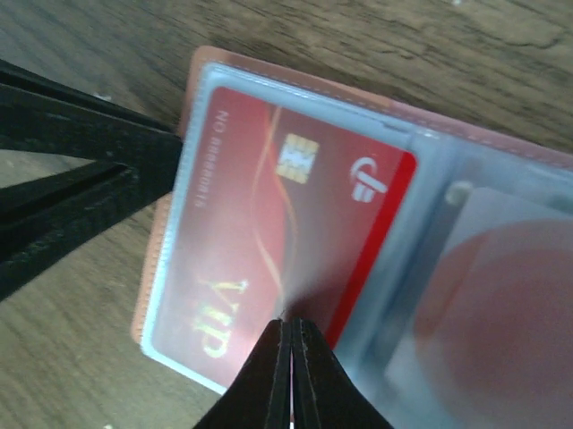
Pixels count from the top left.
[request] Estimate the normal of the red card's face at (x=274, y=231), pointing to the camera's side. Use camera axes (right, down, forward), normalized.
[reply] (-0.32, 0.15, -0.94)
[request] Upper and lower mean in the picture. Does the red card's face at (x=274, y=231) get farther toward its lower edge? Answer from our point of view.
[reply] Yes
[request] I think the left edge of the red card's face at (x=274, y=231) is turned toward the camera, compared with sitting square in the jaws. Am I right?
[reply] No
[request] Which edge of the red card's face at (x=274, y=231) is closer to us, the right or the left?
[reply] The right edge
